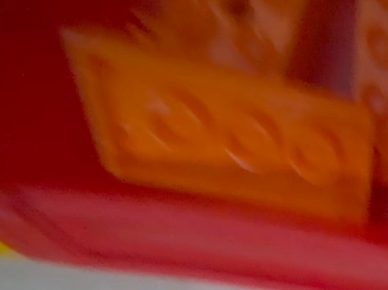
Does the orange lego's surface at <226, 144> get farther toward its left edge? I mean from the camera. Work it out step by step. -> Normal (right, down, forward): (-0.33, 0.29, -0.90)
Result: yes
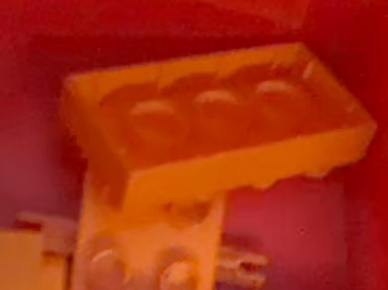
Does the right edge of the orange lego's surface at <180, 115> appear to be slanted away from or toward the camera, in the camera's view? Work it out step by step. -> Normal (right, down, forward): (0.27, -0.66, -0.70)
Result: away from the camera
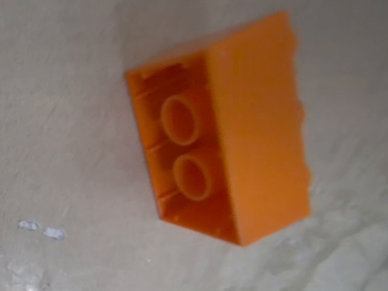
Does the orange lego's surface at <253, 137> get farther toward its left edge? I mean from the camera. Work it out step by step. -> Normal (right, down, forward): (0.62, 0.05, -0.78)
Result: no
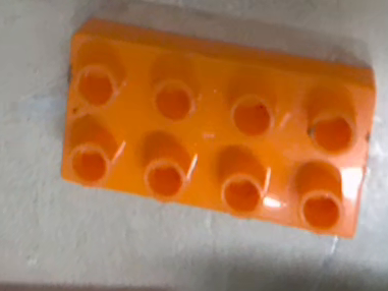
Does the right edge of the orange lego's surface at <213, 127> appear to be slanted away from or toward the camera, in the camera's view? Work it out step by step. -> Normal (right, down, forward): (-0.21, 0.41, -0.89)
Result: toward the camera
